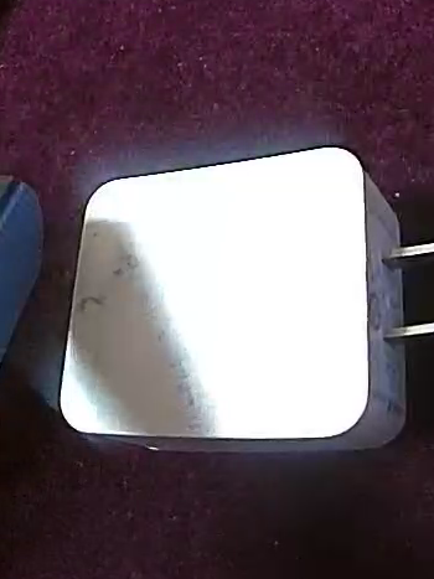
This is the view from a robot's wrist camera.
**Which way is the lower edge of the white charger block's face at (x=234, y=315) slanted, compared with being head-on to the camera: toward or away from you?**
toward me

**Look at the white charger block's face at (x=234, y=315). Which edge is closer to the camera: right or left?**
the right edge

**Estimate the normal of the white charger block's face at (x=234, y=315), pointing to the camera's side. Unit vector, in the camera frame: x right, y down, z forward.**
x=-0.43, y=-0.22, z=-0.88

